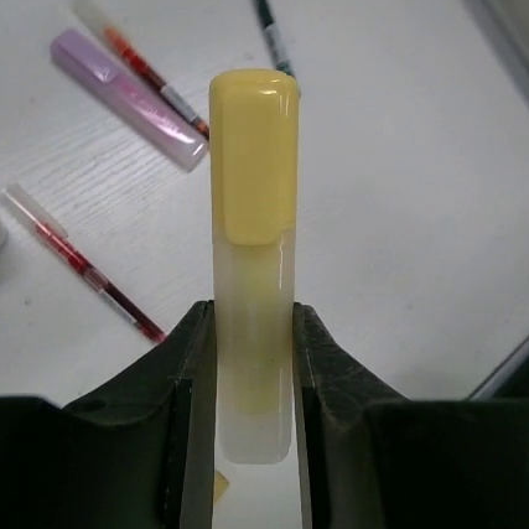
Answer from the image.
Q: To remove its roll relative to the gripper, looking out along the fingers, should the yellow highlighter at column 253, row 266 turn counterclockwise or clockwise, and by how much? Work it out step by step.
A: Ends: upper column 252, row 70; lower column 254, row 464
Axis, lower to upper (right, down, forward): (0.00, -0.93, -0.37)
Fingers: (0.02, -0.78, 0.62)
Result: turn it counterclockwise by 2°
